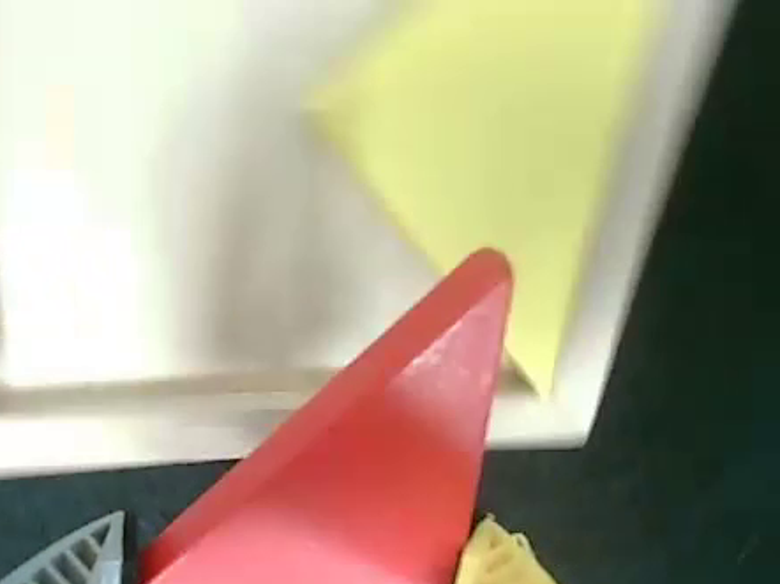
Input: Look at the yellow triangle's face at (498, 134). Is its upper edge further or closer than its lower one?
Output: Closer
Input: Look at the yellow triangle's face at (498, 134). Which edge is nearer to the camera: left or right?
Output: Left
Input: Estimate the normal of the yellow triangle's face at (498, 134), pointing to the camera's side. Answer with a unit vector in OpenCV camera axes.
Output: [0.28, 0.31, -0.91]
